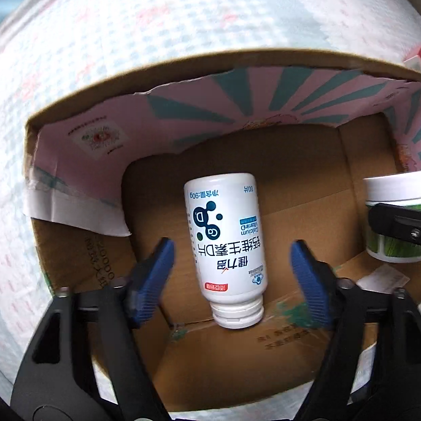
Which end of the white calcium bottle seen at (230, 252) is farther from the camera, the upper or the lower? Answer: Lower
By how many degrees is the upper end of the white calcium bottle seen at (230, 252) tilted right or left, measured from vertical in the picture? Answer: Left by 6°
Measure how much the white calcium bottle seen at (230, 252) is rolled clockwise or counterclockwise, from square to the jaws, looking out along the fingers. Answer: Counterclockwise by 6°
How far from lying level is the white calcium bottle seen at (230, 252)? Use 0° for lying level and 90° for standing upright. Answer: 1°
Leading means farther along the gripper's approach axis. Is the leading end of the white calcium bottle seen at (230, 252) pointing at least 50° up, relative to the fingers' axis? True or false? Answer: True
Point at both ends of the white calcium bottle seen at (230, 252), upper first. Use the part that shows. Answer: (223, 174) and (239, 328)
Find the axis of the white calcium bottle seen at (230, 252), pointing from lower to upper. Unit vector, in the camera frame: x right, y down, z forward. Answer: (-0.10, -0.99, -0.08)
